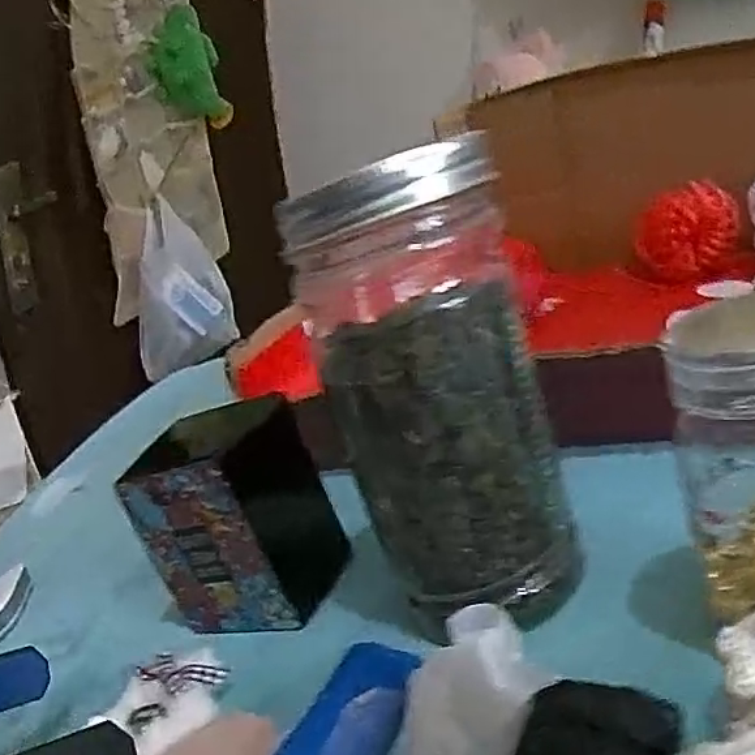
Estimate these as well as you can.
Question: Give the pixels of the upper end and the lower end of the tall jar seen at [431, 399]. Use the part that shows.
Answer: [386, 158] and [506, 634]

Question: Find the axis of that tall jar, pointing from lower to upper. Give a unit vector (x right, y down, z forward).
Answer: [-0.30, -0.92, -0.23]

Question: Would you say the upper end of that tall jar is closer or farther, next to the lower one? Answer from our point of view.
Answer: closer

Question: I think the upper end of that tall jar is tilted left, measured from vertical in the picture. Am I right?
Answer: yes

